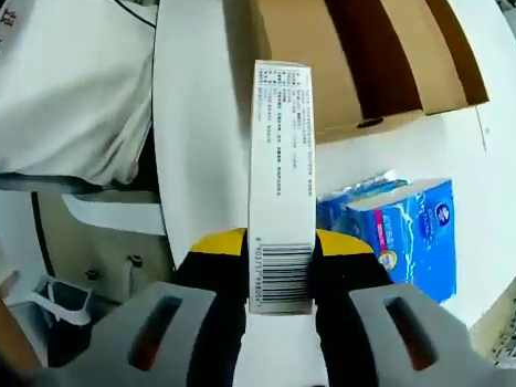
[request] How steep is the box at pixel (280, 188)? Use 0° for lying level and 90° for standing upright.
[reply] 4°.
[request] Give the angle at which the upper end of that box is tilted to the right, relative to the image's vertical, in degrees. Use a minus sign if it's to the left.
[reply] 1
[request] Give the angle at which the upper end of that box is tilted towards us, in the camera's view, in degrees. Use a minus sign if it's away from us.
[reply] -3
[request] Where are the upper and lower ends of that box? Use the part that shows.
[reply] (280, 61) and (278, 314)
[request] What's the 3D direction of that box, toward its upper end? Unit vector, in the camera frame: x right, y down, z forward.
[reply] x=0.02, y=-1.00, z=0.01
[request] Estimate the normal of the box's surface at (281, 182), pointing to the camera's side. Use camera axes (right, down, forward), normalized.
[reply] x=0.01, y=-0.01, z=-1.00
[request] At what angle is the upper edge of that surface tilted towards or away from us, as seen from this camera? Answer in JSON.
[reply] {"direction": "away", "degrees": 3}
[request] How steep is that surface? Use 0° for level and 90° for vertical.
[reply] 6°.
